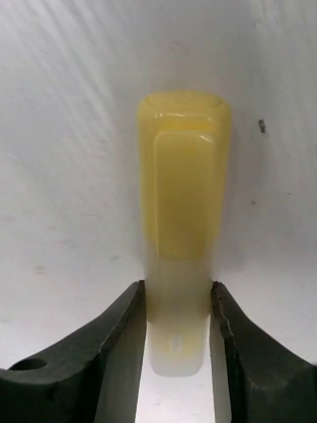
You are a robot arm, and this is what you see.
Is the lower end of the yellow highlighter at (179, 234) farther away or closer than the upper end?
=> Farther away.
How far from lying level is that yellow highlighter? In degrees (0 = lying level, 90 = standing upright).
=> 3°.
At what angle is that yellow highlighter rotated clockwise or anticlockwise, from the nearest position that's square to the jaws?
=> Clockwise by 3°.
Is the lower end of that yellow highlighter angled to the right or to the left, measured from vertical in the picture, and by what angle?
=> Left by 2°.
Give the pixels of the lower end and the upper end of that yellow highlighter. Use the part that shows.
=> (174, 376) and (184, 91)
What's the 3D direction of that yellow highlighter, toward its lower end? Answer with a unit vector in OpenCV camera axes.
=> [0.00, 0.83, 0.56]
